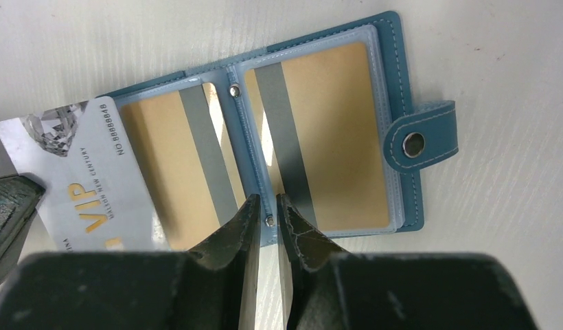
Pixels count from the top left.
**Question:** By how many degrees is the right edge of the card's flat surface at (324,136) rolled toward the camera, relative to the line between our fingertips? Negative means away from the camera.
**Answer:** 13

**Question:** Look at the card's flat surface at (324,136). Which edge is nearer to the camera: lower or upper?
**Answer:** The upper edge

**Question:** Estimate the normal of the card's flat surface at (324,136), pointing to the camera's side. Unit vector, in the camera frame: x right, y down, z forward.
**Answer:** (-0.19, 0.32, -0.93)

